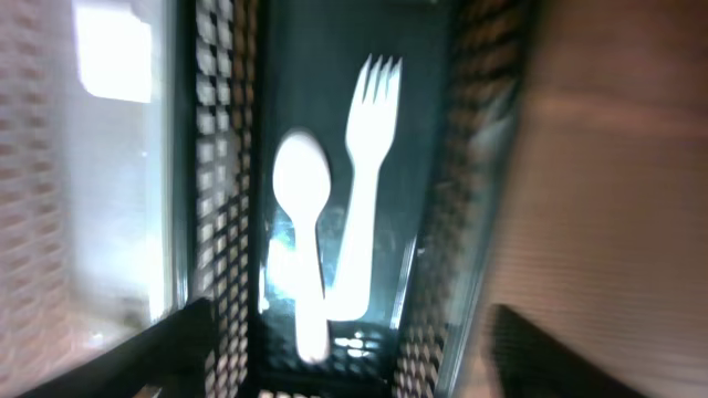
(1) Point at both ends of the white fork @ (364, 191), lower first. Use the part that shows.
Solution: (348, 322) and (379, 57)
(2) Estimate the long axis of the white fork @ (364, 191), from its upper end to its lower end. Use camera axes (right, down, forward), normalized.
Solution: (-0.10, 0.96, 0.27)
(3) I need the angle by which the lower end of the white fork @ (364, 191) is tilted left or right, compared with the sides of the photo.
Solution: Left by 7 degrees.
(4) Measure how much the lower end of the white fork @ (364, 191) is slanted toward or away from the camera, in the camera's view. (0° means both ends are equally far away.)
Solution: Away from the camera by 16 degrees.
